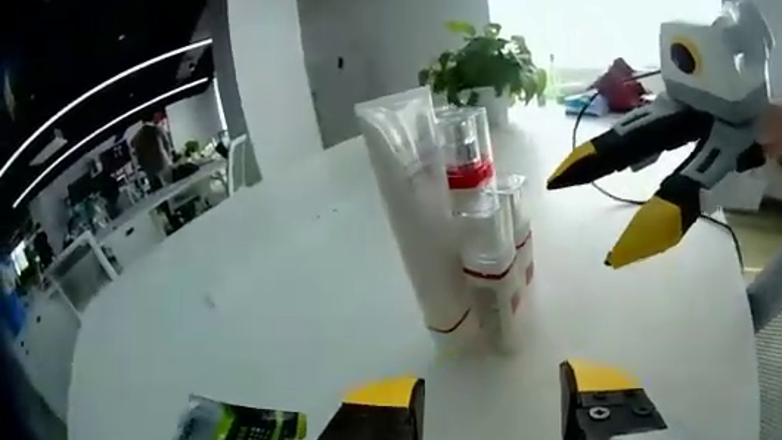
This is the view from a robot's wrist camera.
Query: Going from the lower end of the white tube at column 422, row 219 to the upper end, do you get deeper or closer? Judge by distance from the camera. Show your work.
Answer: Ends: upper column 393, row 94; lower column 458, row 342
Axis, lower to upper (right, down, forward): [-0.27, -0.89, -0.37]
Result: closer
